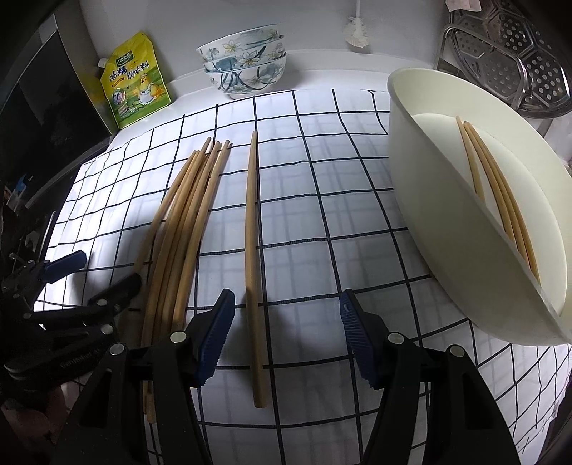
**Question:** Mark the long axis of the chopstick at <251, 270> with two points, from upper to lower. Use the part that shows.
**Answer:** <253, 130> and <260, 408>

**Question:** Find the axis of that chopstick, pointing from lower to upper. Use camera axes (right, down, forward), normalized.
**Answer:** x=-0.08, y=-0.86, z=0.50

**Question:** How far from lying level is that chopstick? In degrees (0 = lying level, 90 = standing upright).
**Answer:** 0°

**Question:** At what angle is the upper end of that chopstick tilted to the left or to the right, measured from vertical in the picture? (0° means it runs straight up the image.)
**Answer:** 1° to the left

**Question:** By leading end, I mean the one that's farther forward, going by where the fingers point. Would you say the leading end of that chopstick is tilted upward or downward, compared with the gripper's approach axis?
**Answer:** Upward

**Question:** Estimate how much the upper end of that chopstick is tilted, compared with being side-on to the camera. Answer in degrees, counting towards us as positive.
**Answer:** -33

